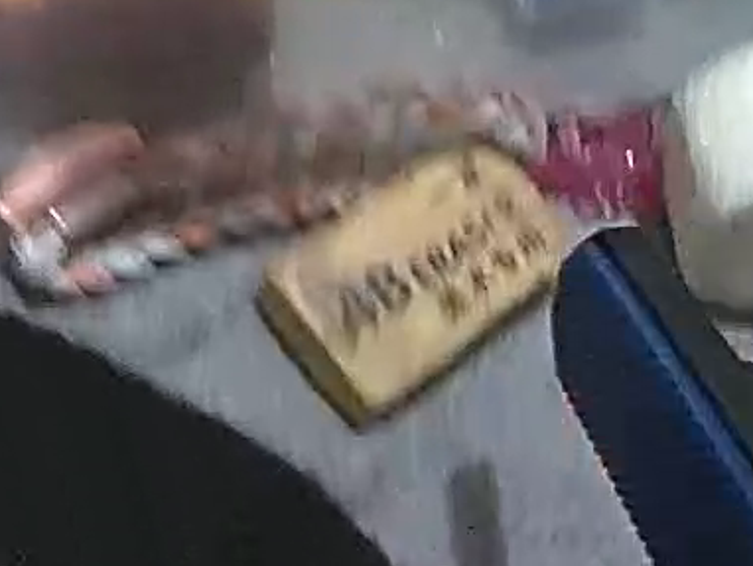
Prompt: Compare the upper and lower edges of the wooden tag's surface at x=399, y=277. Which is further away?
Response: the upper edge

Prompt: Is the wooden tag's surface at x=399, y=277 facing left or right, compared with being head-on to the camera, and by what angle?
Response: 18 degrees right

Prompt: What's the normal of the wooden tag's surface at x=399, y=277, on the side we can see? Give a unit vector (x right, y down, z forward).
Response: x=0.27, y=-0.34, z=-0.90

